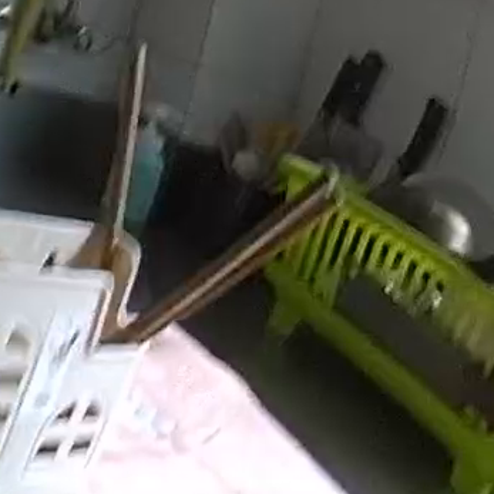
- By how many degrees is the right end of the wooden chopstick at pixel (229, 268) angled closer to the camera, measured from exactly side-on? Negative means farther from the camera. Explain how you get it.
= Ends: right (341, 183); left (113, 351)
Axis, left to right (right, down, forward): x=0.81, y=-0.57, z=-0.10
Result: 8
